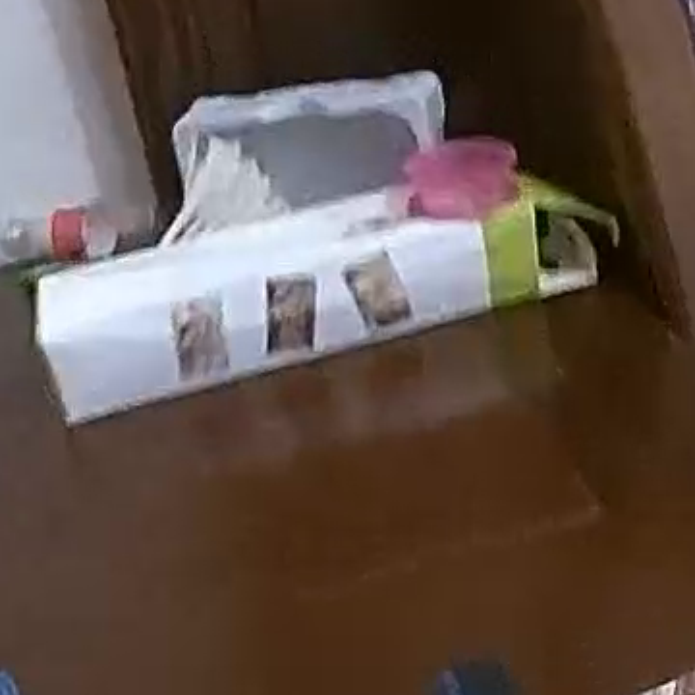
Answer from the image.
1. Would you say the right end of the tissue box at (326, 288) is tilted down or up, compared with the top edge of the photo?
up
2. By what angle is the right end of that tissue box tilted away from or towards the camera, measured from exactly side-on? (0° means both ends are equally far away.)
away from the camera by 7°
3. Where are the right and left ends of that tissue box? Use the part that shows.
(610, 224) and (41, 355)
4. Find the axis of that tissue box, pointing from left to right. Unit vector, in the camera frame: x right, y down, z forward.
[0.97, -0.23, 0.12]
